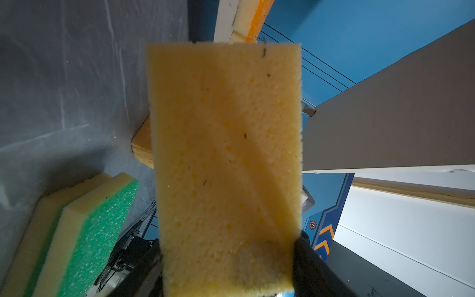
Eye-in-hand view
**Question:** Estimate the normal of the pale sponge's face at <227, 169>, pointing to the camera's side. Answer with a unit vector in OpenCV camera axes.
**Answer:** (0.13, 0.09, -0.99)

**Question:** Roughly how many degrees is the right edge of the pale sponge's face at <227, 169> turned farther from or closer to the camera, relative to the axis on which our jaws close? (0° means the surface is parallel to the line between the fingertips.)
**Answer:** Farther by 5°.

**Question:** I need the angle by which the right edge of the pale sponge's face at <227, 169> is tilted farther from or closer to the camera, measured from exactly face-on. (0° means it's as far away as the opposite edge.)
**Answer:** Farther by 4°.

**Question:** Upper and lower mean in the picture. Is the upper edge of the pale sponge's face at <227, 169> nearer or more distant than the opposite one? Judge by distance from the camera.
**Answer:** Nearer.

